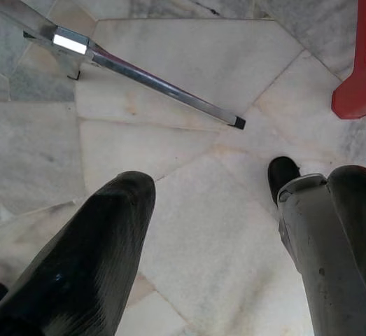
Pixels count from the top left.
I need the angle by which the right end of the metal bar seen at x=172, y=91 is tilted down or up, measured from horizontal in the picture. down by 25 deg
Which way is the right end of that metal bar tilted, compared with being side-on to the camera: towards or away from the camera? away
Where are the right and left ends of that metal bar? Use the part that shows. x=244, y=125 and x=88, y=51
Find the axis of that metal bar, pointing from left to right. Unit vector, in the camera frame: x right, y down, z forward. [0.74, 0.16, 0.66]
